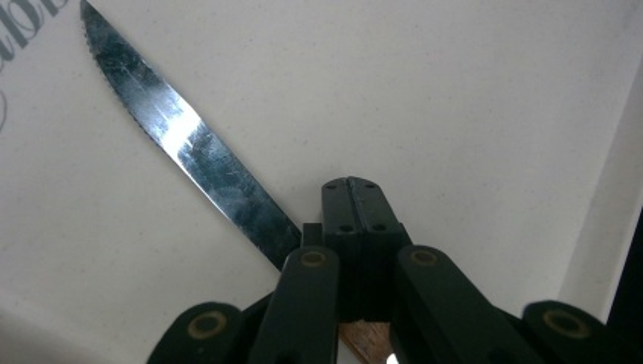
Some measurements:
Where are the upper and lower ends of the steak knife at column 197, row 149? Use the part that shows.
column 71, row 7 and column 293, row 257
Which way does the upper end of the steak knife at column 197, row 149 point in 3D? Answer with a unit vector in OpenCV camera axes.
(-0.66, -0.75, -0.05)
